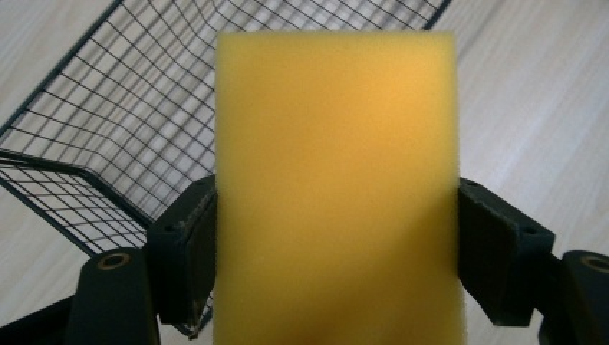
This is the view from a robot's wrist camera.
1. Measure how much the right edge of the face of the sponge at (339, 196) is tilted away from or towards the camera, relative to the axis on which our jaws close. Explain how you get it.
Normal (right, down, forward): (0.00, 0.01, -1.00)
Line between the fingertips: (1.00, 0.00, 0.00)
Result: 0°
